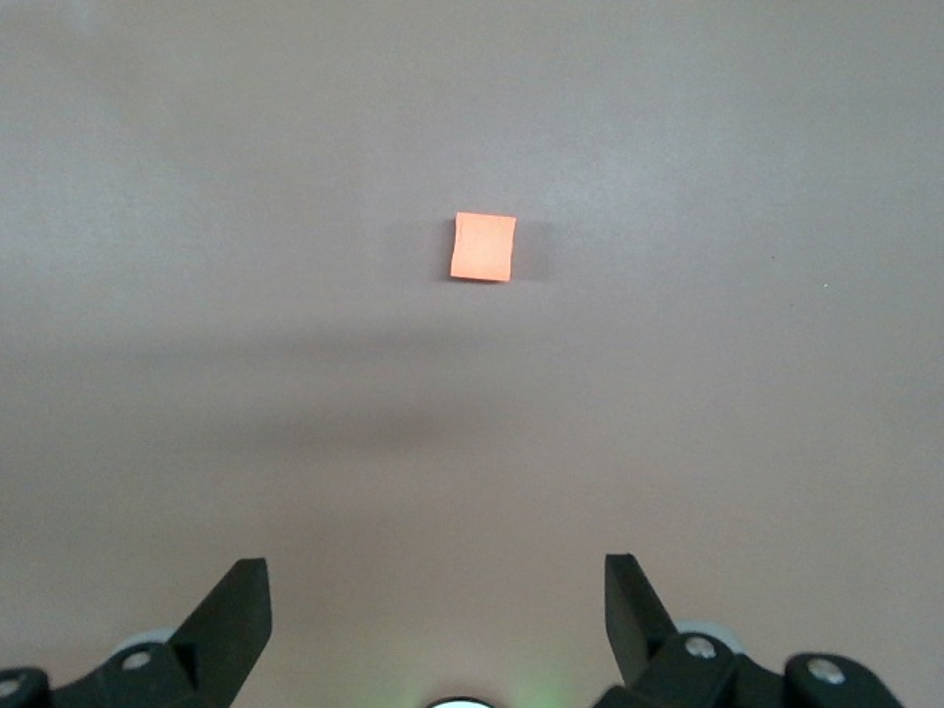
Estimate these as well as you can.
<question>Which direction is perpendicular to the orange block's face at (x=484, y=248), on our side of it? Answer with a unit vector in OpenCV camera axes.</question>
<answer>(-0.05, 0.18, -0.98)</answer>
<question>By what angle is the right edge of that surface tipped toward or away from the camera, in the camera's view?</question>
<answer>2° toward the camera</answer>
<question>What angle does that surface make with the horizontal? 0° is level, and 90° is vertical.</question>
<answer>1°</answer>
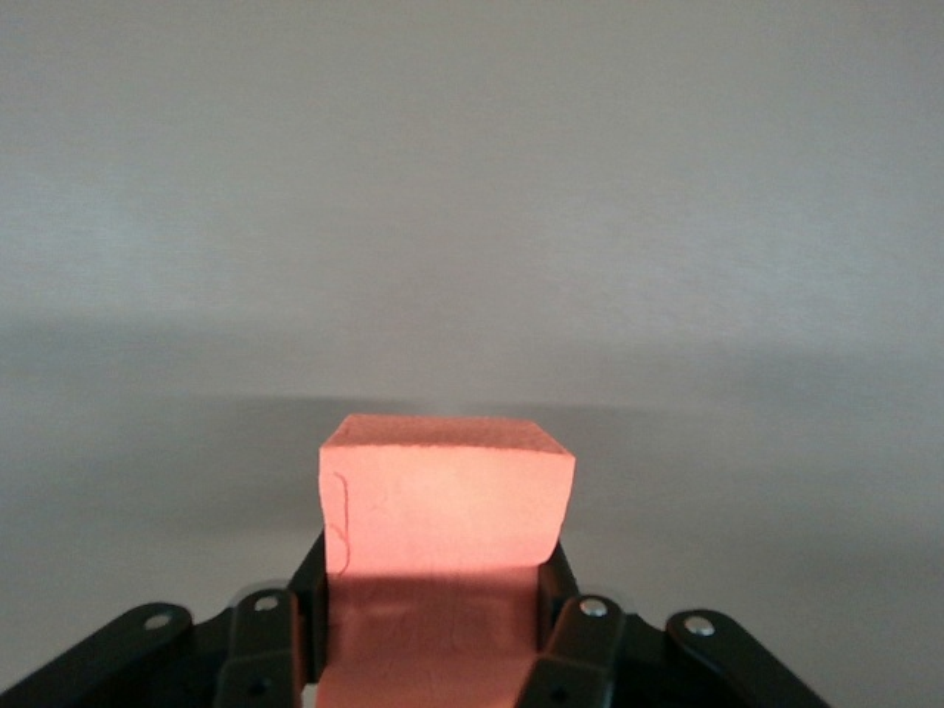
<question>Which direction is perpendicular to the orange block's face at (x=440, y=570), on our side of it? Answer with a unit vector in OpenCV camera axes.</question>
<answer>(0.07, 0.06, -1.00)</answer>
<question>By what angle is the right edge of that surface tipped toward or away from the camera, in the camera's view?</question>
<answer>1° away from the camera</answer>
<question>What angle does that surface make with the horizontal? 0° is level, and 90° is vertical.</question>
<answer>1°</answer>
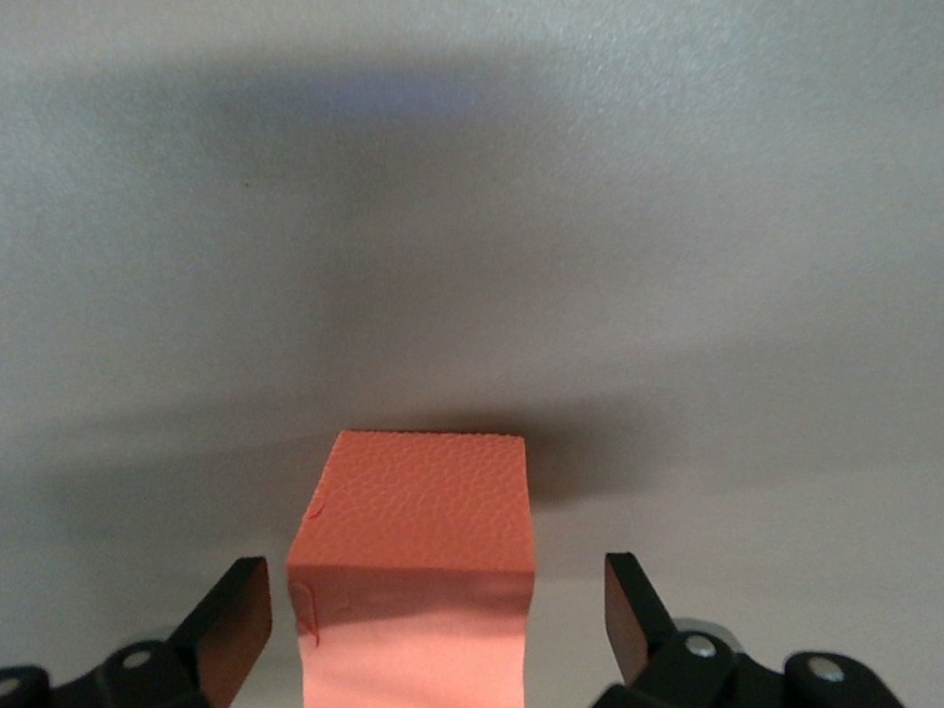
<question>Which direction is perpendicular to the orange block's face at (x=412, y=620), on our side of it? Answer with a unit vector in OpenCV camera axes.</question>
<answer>(-0.03, 0.39, -0.92)</answer>
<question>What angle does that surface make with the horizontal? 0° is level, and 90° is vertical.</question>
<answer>1°</answer>
